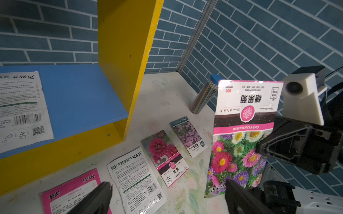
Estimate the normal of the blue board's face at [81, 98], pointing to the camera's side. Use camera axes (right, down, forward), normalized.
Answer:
[0.41, -0.64, -0.66]
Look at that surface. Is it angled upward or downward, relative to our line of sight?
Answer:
up
